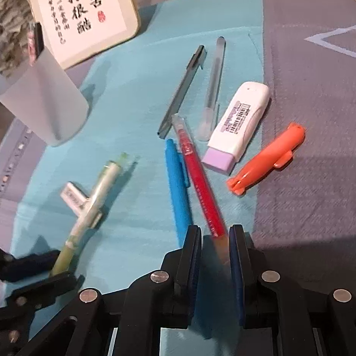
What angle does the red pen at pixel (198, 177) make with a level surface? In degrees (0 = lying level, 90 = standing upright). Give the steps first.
Ends: lower (222, 240); upper (174, 113)
Axis, upper to lower (right, down, forward): x=0.26, y=0.81, z=-0.53
Up: x=-0.35, y=-0.45, z=-0.82
Result: 1°

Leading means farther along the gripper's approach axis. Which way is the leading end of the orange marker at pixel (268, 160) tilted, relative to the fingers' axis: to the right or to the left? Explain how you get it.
Ends: right (304, 127); left (231, 191)
Axis, left to right (right, down, forward): x=0.77, y=-0.64, z=-0.05
Fingers: x=0.15, y=-0.28, z=0.95
Result: to the right

